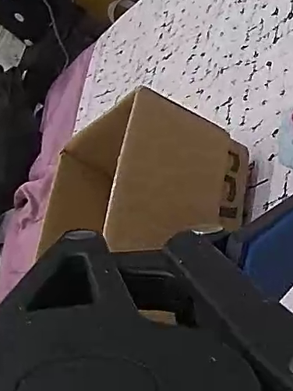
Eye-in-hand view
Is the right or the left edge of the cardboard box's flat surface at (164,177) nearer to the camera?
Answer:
left
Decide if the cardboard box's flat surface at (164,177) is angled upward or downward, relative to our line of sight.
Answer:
up
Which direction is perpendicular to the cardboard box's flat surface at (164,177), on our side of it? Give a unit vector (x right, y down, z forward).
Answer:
[0.42, -0.26, -0.87]
